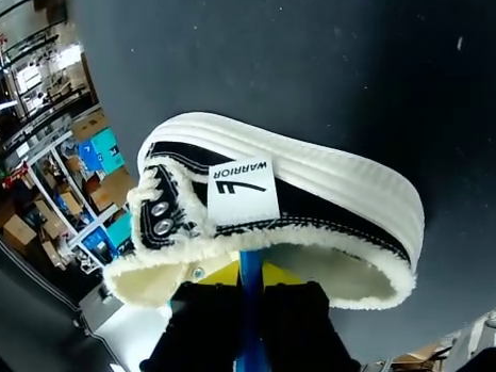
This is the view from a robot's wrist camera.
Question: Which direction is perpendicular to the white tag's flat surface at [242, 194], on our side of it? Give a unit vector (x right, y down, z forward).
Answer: (-0.21, -0.50, -0.84)

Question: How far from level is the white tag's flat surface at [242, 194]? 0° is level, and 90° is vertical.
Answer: 73 deg.

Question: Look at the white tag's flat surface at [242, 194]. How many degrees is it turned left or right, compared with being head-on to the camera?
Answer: Left by 15 deg.

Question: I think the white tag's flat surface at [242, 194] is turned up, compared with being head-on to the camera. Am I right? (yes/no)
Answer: Yes.

